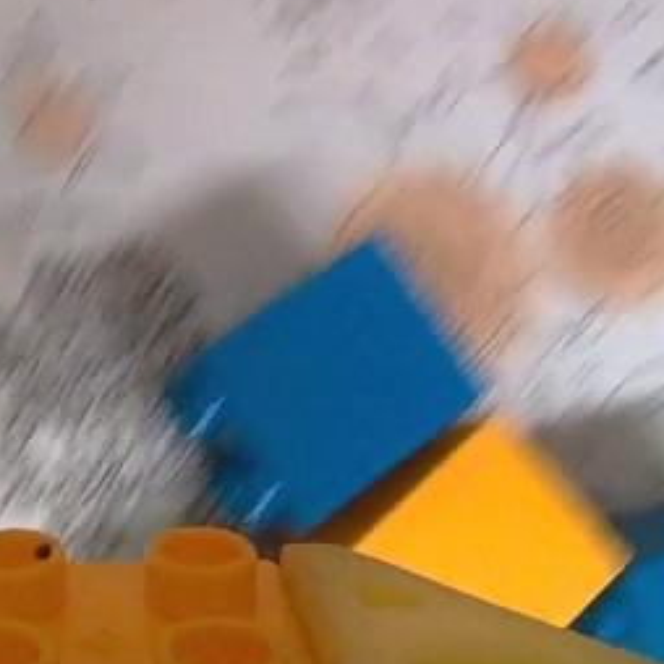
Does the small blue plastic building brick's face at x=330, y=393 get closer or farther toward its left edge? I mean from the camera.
Closer.
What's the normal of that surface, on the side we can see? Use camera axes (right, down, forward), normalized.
[0.32, -0.09, -0.94]
